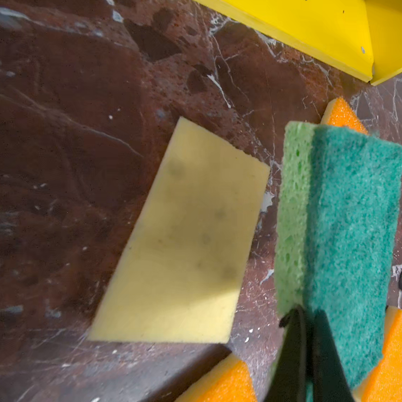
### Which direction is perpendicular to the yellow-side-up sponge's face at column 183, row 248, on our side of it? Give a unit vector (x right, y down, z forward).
x=0.34, y=-0.10, z=-0.93

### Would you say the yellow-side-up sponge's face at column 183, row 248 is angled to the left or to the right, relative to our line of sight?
To the right

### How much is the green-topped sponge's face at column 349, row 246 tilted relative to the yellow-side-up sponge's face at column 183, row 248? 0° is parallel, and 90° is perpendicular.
15 degrees

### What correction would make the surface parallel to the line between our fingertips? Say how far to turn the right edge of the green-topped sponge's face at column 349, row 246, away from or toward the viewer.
Turn it toward the viewer by 44 degrees

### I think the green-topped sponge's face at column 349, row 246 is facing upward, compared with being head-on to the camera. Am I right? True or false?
False

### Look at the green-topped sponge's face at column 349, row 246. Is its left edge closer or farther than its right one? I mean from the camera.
Closer

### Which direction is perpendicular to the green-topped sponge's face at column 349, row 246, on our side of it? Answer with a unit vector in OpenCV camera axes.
x=0.34, y=0.16, z=-0.93

